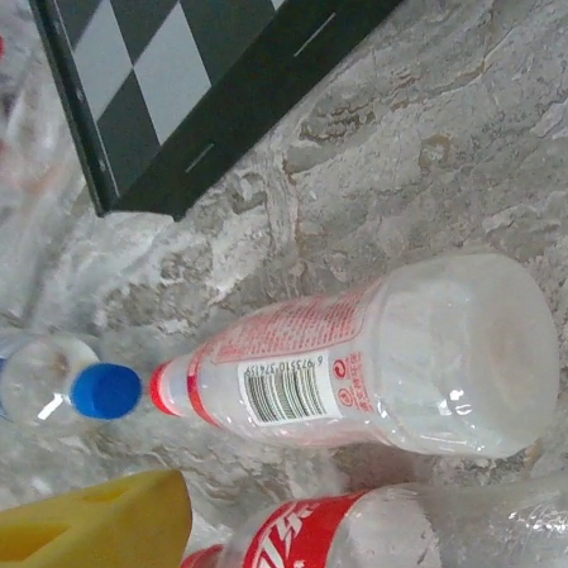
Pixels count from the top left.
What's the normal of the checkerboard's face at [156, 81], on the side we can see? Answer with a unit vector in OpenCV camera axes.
x=-0.73, y=0.05, z=-0.68

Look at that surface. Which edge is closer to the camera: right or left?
Right

